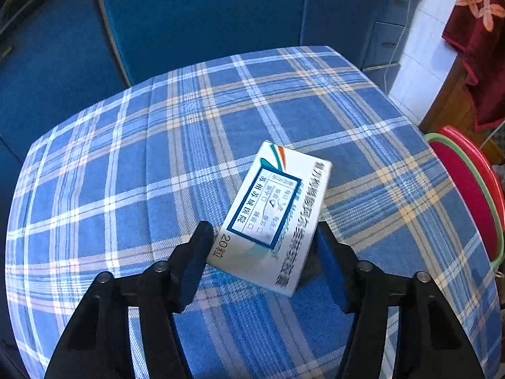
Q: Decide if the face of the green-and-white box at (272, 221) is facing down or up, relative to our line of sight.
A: up
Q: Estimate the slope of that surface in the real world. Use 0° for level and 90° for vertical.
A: 1°
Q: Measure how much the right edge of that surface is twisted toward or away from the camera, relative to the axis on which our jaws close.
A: 0°
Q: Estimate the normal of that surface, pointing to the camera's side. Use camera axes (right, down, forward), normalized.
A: (-0.05, -0.45, -0.89)
